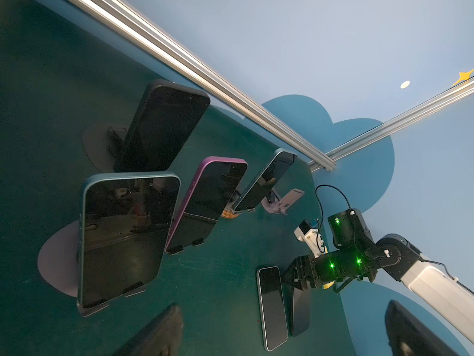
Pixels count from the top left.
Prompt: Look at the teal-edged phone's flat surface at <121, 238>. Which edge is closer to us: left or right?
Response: The left edge.

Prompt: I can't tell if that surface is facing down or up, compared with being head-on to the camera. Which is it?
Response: Down.

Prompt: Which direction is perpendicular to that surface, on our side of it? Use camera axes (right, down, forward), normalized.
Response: x=0.59, y=0.54, z=-0.60

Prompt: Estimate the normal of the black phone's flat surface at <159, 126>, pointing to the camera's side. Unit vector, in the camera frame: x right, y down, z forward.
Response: x=0.46, y=0.82, z=-0.34

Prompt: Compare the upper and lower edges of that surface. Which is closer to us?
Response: The upper edge.

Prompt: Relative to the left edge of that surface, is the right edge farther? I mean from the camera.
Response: Yes.

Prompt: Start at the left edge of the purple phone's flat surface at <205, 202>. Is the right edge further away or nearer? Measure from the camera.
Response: Further away.

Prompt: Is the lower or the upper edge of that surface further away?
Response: The lower edge.

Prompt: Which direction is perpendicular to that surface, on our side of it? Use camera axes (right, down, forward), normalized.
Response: x=0.57, y=0.62, z=-0.54

